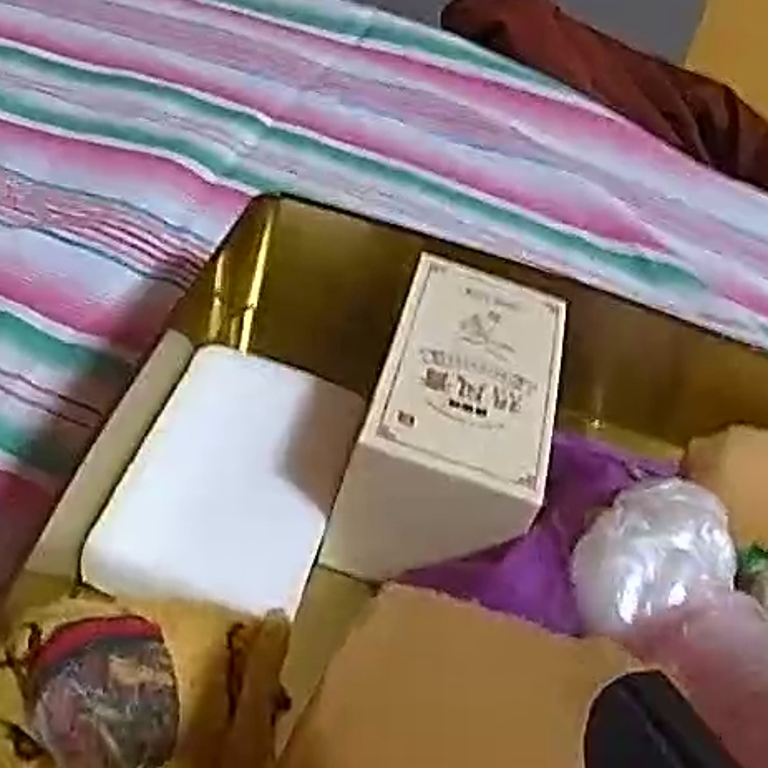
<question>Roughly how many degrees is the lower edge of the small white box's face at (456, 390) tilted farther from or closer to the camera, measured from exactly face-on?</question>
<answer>Closer by 50 degrees.</answer>
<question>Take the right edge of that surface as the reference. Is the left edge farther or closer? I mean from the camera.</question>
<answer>Closer.</answer>
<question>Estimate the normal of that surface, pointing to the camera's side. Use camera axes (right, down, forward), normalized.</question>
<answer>x=0.24, y=-0.74, z=-0.63</answer>
